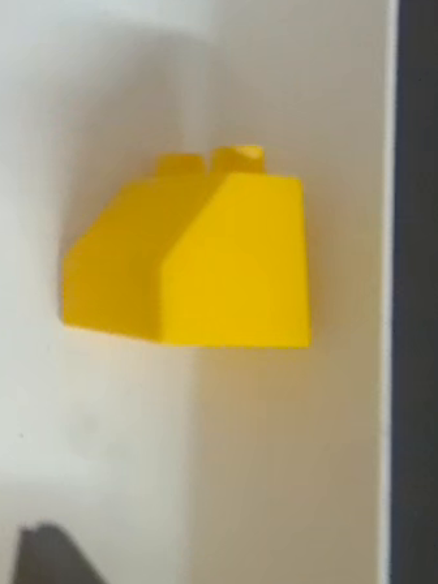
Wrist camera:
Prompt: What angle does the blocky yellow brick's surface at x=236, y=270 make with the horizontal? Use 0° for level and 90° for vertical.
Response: 1 degree

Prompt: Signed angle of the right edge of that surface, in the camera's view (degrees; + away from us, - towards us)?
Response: 38

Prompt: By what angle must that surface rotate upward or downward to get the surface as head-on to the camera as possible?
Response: turn it up by 2 degrees

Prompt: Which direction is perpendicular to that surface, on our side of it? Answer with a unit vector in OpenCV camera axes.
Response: x=0.60, y=0.05, z=-0.80

